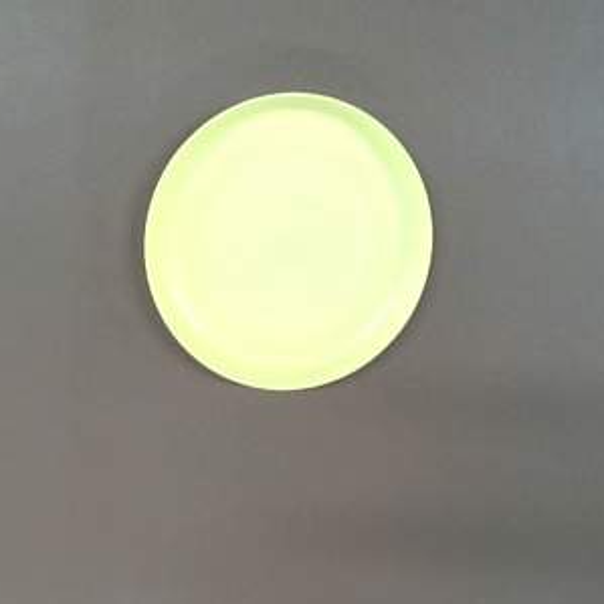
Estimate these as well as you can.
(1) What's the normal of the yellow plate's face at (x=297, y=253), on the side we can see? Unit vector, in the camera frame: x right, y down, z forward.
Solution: (0.09, 0.15, -0.98)
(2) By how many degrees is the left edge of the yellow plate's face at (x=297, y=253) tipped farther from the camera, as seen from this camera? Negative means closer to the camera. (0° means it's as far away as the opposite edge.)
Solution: -5
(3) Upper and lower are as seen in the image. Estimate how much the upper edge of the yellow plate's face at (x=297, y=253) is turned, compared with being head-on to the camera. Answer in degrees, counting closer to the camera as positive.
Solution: 6
